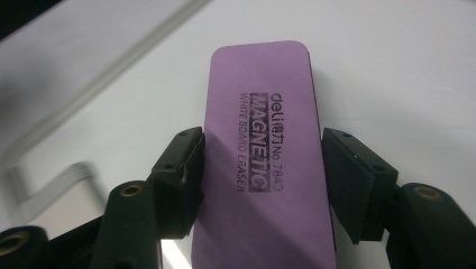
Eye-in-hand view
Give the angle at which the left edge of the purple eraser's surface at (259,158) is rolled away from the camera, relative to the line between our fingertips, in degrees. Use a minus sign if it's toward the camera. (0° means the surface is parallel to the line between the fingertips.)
7
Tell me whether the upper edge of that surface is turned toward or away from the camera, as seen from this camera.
Away from the camera
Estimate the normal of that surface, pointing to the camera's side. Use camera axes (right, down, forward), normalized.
[-0.12, -0.43, -0.90]
